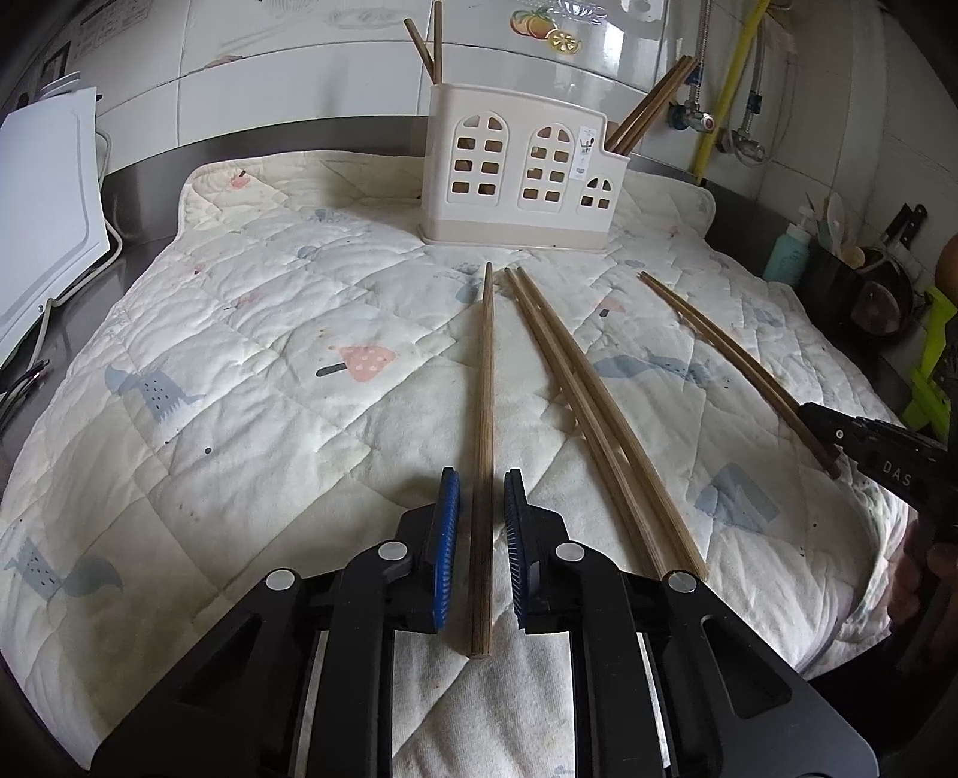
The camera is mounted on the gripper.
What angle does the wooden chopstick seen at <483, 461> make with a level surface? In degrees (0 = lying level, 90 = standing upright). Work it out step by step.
Ends: upper <489, 263>; lower <477, 657>
Axis, lower to upper (right, down, forward): [0.03, -0.67, 0.74]
Up: [0.12, -0.74, -0.67]
Result: 0 deg.
